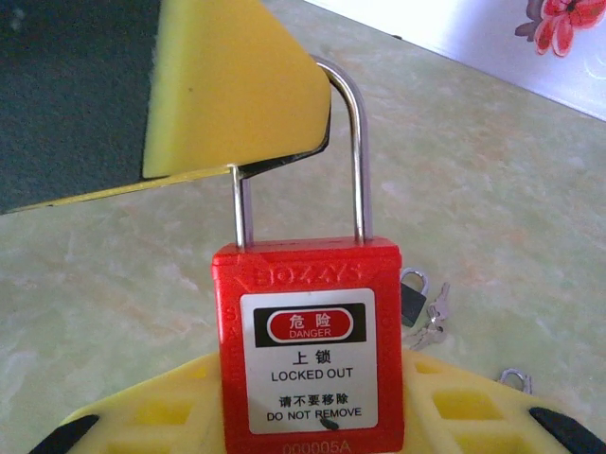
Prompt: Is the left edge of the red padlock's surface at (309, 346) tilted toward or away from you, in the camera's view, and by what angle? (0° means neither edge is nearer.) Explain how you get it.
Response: Normal (right, down, forward): [0.06, 0.02, -1.00]
Result: toward me by 4 degrees

